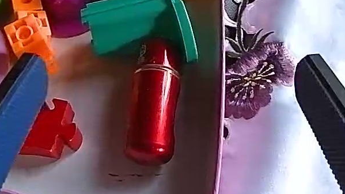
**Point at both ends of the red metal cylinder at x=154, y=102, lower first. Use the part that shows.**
x=147, y=164 and x=162, y=39

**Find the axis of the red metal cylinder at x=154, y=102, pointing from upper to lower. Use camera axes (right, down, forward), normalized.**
[-0.07, 0.89, -0.45]

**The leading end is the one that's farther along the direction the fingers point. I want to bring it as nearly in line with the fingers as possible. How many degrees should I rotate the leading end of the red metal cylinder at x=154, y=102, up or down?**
turn it 26° down

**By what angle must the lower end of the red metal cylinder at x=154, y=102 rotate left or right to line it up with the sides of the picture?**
turn it 7° right

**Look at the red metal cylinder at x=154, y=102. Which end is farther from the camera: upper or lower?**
upper

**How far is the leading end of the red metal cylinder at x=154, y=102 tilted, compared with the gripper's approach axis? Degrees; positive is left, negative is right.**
-5

